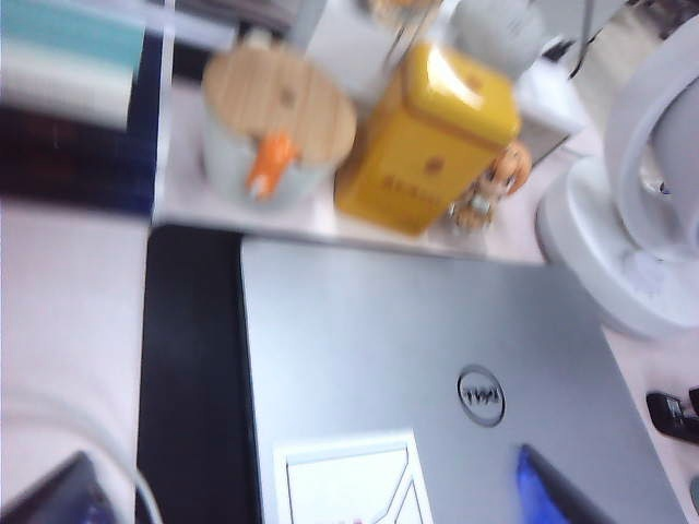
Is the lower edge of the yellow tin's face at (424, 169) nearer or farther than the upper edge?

farther

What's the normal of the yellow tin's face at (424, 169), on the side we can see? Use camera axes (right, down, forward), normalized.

x=-0.03, y=0.81, z=-0.59

